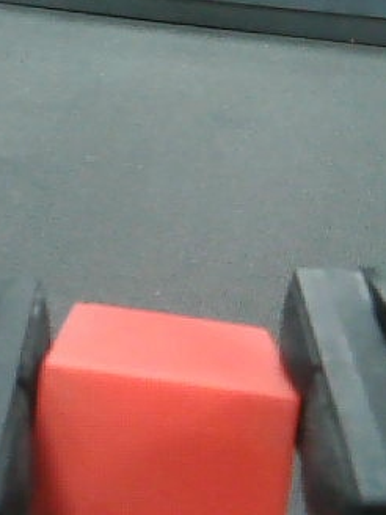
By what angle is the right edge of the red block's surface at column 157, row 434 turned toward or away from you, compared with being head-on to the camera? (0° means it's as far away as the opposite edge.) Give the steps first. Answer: Normal (right, down, forward): [-0.05, 0.27, -0.96]
Result: Toward me by 6 degrees
